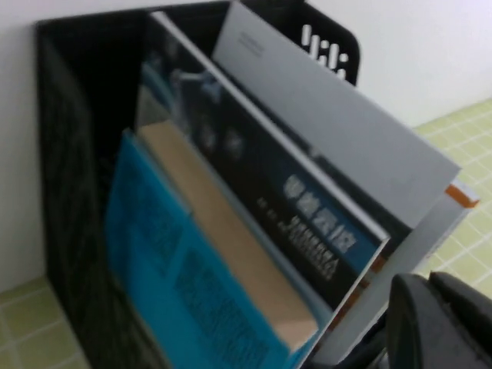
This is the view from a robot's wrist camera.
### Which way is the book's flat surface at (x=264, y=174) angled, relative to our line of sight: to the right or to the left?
Left

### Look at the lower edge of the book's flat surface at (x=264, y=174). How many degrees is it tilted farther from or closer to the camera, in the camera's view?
Farther by 8 deg

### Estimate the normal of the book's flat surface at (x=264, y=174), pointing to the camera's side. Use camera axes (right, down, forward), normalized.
x=-0.77, y=0.11, z=-0.64

